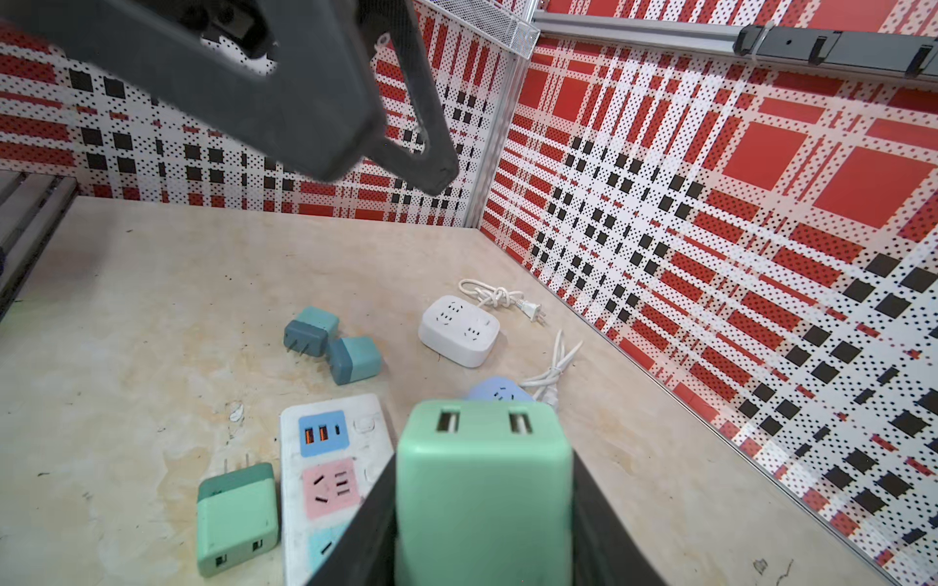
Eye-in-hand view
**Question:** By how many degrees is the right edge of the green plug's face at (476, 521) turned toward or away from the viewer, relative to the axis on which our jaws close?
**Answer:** 1 deg toward the viewer

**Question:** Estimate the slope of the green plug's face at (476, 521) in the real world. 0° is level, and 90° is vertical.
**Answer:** 66 deg

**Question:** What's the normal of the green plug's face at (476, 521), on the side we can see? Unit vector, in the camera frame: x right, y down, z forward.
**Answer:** (-0.02, 0.06, -1.00)

